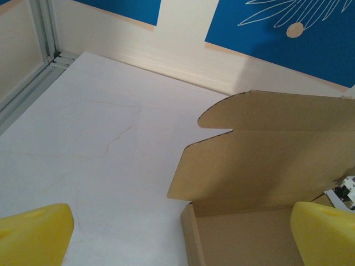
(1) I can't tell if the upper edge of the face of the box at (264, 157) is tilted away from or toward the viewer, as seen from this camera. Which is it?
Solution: toward
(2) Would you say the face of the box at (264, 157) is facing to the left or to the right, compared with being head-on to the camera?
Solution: right
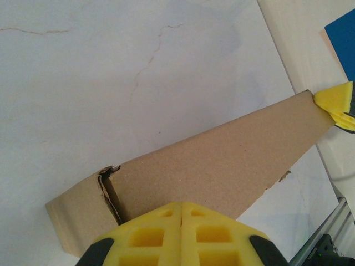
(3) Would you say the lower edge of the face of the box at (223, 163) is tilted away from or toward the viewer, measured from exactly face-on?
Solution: toward
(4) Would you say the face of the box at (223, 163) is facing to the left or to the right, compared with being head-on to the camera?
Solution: right
